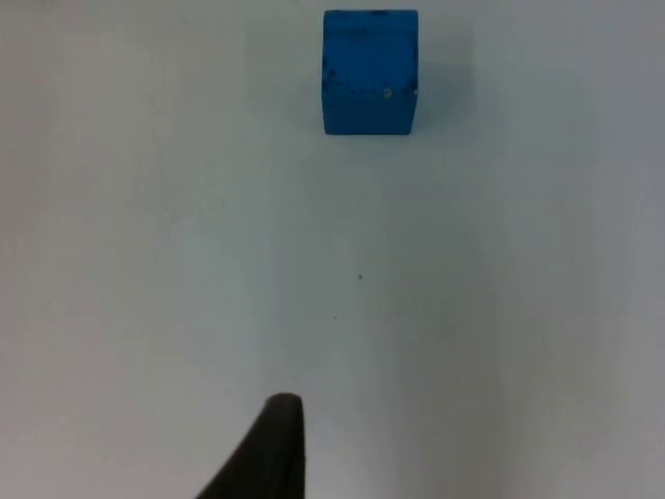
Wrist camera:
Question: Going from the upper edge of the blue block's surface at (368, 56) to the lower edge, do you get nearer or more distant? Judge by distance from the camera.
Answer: nearer

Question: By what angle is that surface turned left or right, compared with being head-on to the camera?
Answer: 0°

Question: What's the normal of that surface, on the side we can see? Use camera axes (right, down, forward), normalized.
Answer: (-0.05, -0.20, -0.98)

